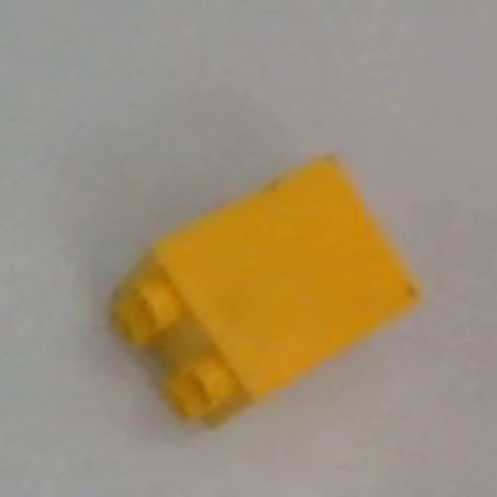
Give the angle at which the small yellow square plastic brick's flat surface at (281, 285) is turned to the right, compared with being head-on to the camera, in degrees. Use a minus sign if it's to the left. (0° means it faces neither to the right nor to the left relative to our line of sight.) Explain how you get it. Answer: Normal (right, down, forward): [0.26, -0.26, -0.93]
Result: 17
